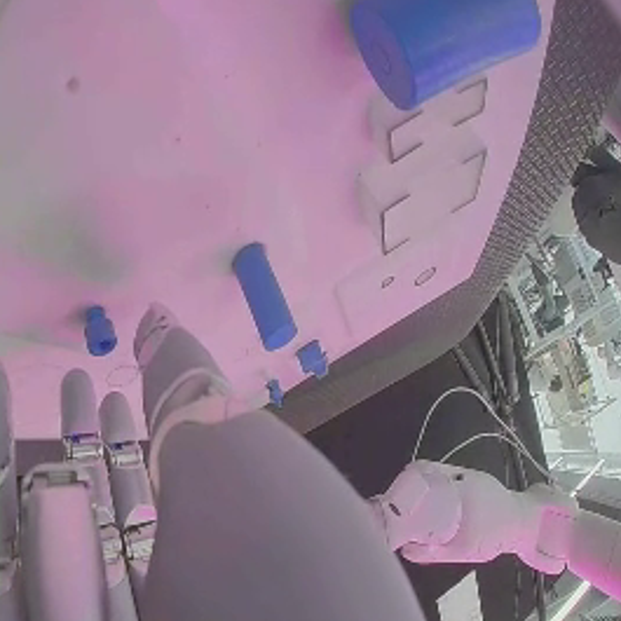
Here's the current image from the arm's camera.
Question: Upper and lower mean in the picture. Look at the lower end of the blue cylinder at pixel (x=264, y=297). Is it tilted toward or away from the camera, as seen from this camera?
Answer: toward

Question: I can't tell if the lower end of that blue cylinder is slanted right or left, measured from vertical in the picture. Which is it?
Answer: right

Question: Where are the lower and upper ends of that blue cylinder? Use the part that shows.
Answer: (x=283, y=346) and (x=244, y=247)

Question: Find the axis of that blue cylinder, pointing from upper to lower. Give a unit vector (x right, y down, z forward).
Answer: [0.42, 0.80, -0.43]

